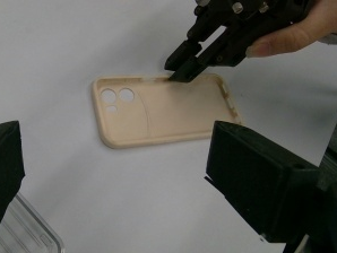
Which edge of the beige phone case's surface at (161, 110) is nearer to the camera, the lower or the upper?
Lower
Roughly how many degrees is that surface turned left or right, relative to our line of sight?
28 deg right
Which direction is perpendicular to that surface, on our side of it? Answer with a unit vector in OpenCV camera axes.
(0.44, -0.44, -0.79)
